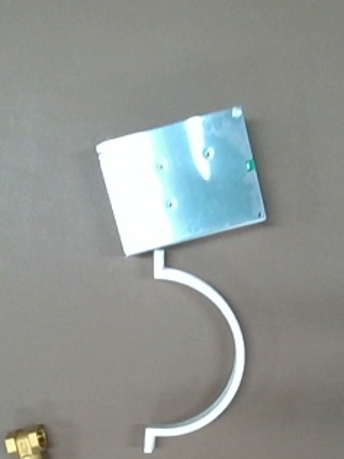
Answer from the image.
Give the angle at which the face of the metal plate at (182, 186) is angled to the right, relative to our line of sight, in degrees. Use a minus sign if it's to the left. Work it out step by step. Normal (right, down, forward): [-0.06, -0.02, -1.00]
Result: -2
